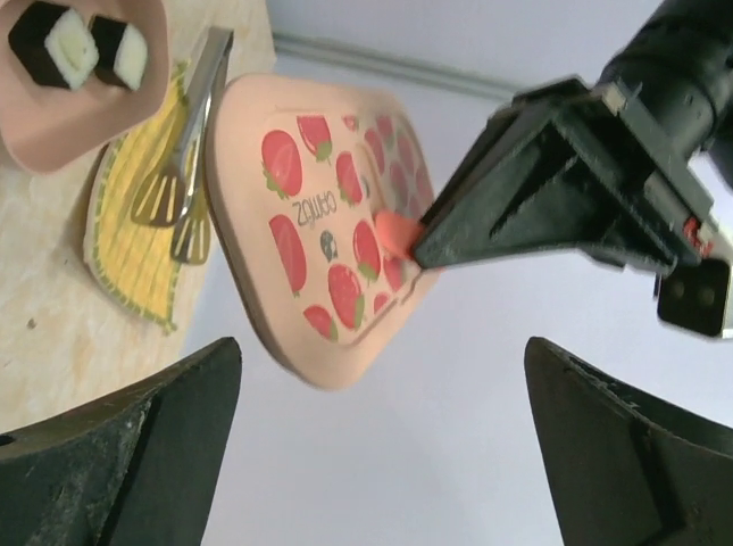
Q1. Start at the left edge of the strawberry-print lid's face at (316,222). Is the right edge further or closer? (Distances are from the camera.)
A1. further

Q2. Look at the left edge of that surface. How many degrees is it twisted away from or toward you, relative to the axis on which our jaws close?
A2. 61 degrees toward

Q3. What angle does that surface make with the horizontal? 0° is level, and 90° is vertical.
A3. 35 degrees

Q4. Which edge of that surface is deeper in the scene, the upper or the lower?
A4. upper

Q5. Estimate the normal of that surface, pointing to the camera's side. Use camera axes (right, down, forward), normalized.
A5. x=0.86, y=-0.16, z=-0.49

